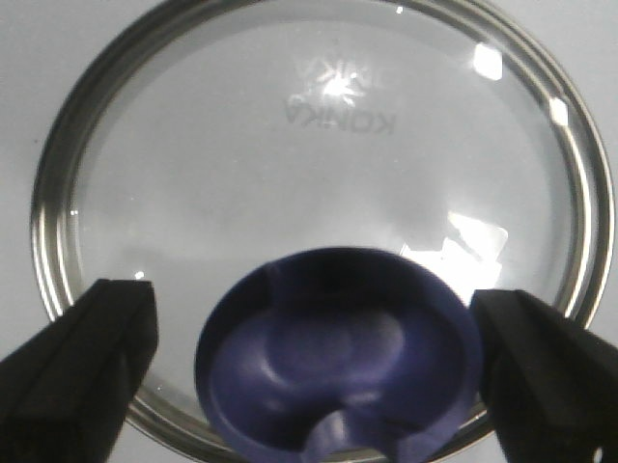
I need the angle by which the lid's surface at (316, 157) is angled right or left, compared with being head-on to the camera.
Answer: right by 2°
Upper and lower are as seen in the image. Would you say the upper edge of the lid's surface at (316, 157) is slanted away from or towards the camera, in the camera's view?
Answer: towards the camera
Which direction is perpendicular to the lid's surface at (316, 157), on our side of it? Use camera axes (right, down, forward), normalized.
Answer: (0.02, 0.37, -0.93)
